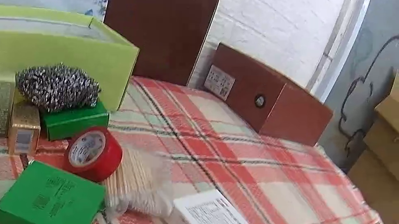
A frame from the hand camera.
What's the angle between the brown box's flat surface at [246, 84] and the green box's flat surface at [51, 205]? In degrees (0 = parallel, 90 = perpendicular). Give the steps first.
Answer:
Normal (right, down, forward): [-0.69, -0.08, -0.71]
Other normal: [0.44, -0.83, -0.33]
Result: 90°.
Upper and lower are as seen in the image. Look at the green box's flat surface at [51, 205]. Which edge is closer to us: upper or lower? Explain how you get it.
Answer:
Normal (right, down, forward): [0.44, -0.83, -0.33]
Result: The lower edge.
